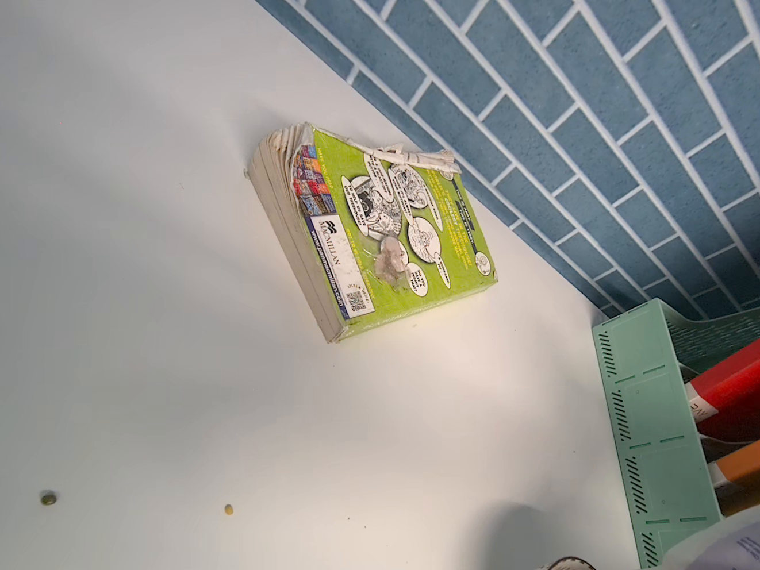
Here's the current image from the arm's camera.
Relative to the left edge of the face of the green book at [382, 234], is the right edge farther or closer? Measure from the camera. farther
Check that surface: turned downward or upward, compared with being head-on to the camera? upward
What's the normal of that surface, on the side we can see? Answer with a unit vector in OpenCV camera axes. x=0.59, y=-0.35, z=-0.73
